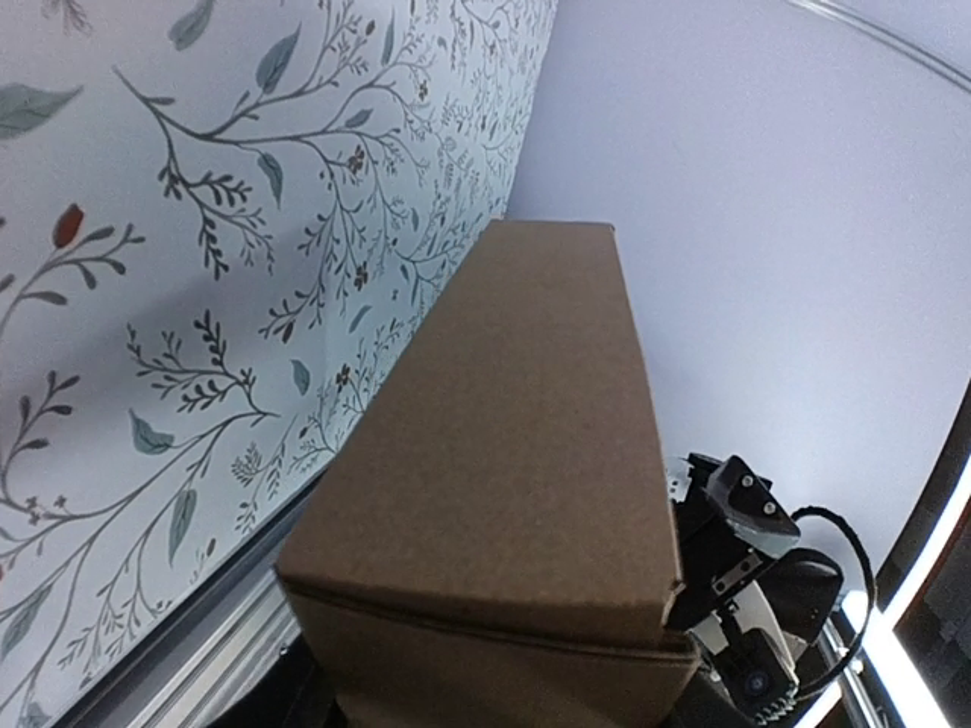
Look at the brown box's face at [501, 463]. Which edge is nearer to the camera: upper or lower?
the lower edge

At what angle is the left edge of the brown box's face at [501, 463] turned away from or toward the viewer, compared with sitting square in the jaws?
3° away from the viewer

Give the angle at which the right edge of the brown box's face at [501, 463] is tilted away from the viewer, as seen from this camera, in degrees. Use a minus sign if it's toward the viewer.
-2

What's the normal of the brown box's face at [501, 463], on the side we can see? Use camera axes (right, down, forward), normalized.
[-0.04, -0.86, -0.50]

